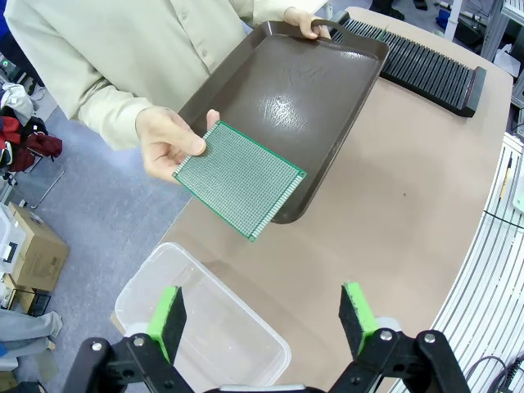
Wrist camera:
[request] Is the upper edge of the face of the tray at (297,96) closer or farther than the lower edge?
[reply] farther
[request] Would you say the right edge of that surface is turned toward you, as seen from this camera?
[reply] yep
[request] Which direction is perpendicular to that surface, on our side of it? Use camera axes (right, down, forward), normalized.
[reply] (-0.29, -0.36, -0.89)
